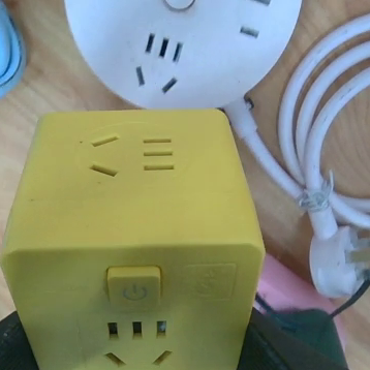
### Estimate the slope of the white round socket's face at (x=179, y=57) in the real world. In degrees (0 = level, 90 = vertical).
0°

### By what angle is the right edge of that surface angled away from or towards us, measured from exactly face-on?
towards by 6°

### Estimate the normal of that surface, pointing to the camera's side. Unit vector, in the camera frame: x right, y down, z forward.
(-0.09, 0.29, -0.95)

